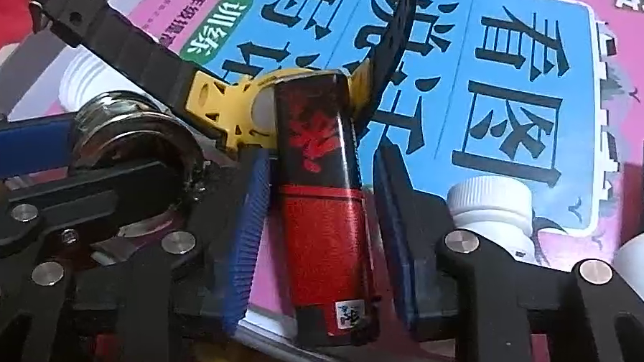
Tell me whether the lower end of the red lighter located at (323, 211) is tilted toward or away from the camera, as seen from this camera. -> toward the camera
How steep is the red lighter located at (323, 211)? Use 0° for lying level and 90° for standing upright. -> 15 degrees
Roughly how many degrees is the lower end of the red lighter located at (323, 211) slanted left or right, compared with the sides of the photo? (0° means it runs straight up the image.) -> 7 degrees right
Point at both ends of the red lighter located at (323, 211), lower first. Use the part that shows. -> (340, 347) and (307, 74)
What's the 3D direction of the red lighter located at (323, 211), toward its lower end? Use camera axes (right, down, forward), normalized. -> x=0.12, y=0.97, z=-0.21
